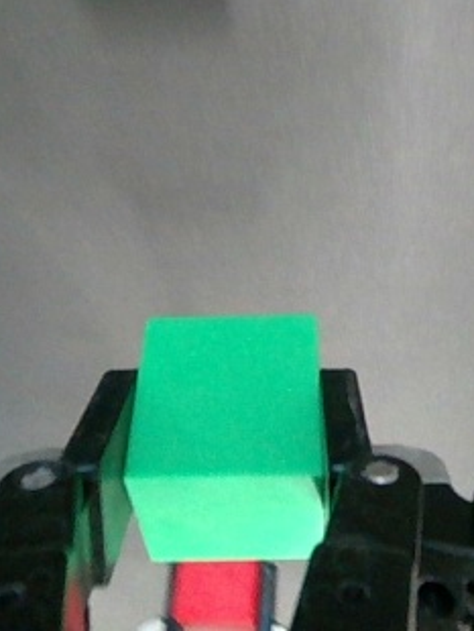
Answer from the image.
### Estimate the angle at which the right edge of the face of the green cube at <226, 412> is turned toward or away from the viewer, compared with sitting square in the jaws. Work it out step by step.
Normal (right, down, forward): (-0.05, -0.65, -0.75)
Line between the fingertips: (1.00, -0.01, -0.06)
Result: 0 degrees

